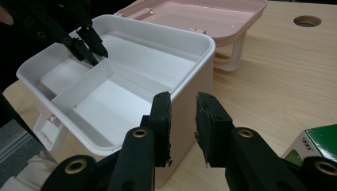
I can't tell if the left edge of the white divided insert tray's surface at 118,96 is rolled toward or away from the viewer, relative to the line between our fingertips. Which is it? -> Away from the viewer
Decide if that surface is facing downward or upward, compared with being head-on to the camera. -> Upward
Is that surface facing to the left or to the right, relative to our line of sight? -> To the left
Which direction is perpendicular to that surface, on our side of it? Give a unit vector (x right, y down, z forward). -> x=-0.19, y=-0.62, z=-0.76
